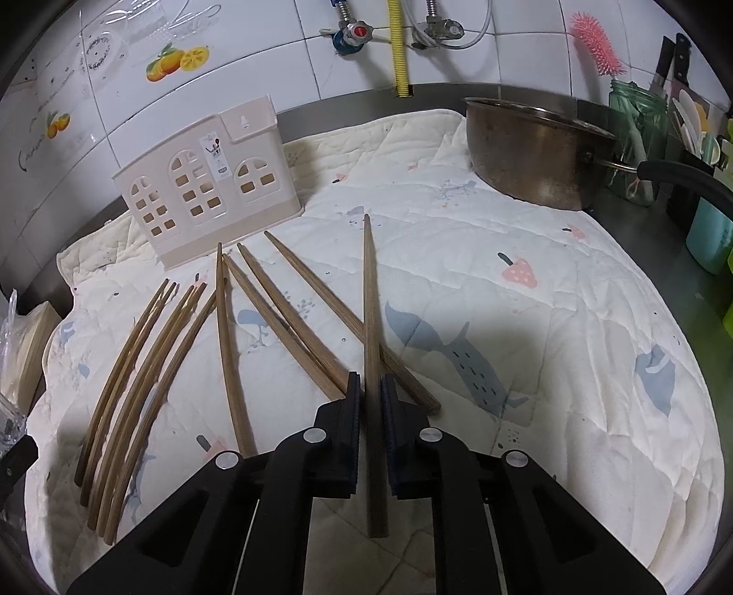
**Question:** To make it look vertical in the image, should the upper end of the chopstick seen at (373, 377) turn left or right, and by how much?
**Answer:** Turn it right by 2°

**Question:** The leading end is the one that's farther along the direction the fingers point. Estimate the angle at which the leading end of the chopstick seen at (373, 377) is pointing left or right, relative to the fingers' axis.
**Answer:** Left by 1°

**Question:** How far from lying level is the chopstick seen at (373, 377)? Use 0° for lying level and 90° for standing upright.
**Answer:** 3°

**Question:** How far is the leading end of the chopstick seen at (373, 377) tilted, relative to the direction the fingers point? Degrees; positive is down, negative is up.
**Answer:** -28

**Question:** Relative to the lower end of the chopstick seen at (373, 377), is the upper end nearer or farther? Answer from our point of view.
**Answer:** Farther

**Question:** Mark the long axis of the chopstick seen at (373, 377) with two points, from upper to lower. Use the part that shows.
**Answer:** (367, 214) and (377, 537)

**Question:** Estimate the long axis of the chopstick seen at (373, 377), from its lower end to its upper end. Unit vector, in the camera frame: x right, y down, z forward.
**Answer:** [-0.01, -0.65, 0.76]

